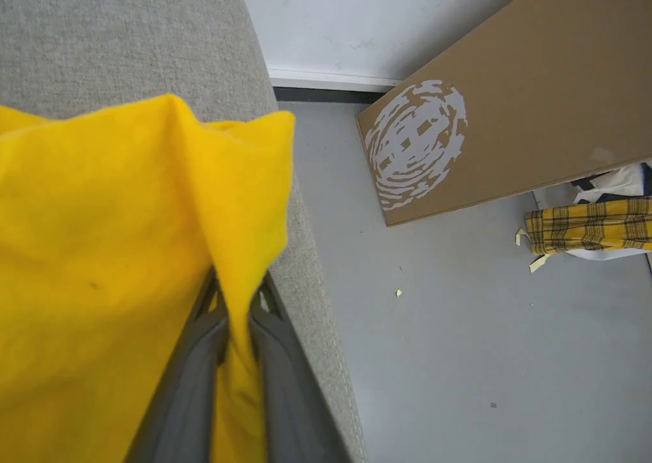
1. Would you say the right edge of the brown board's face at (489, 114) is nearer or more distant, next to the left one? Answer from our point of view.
Nearer.
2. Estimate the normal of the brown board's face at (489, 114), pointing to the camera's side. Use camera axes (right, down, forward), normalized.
[-0.71, 0.15, -0.69]
